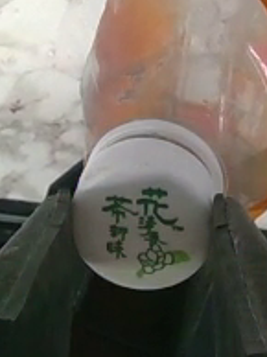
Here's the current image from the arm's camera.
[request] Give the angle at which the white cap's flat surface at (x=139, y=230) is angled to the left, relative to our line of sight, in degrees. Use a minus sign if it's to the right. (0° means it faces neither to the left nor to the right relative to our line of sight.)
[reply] 4
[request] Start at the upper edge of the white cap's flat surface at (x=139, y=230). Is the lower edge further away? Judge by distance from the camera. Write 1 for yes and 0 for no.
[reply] 1
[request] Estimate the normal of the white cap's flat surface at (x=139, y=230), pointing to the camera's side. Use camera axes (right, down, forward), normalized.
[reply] [-0.07, 0.52, -0.85]
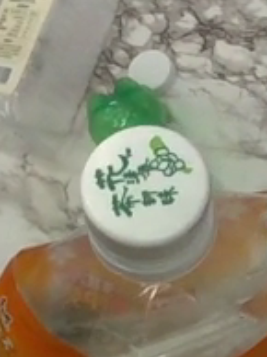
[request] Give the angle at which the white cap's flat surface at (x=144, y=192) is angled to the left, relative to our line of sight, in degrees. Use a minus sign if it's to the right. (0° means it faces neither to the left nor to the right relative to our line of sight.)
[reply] 3
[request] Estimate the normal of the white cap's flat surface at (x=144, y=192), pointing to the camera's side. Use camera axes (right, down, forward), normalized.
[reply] [-0.06, -0.35, -0.93]
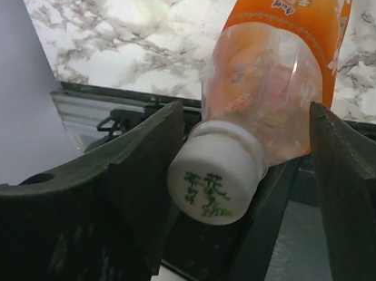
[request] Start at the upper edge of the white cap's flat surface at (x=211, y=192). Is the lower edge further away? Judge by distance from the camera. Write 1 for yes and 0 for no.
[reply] 1
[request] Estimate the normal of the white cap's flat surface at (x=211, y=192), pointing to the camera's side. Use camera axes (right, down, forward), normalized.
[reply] [-0.40, 0.56, -0.73]
